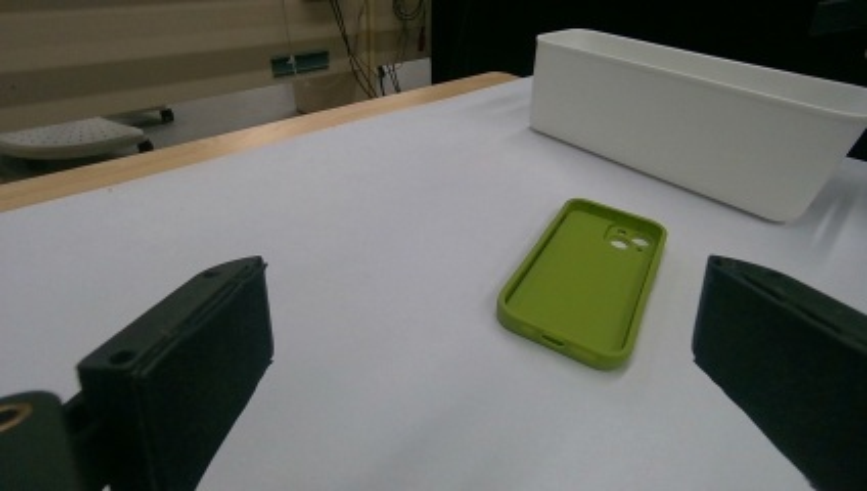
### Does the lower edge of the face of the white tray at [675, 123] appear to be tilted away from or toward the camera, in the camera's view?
Away.

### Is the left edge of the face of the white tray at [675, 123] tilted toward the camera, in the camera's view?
No.

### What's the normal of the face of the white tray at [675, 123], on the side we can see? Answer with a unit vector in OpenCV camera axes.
[-0.71, 0.43, -0.56]

